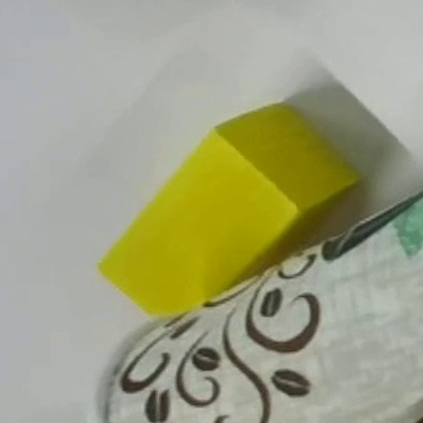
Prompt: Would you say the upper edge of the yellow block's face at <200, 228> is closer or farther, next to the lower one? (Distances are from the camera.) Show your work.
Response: Normal (right, down, forward): x=-0.58, y=0.32, z=-0.75
Result: Closer.

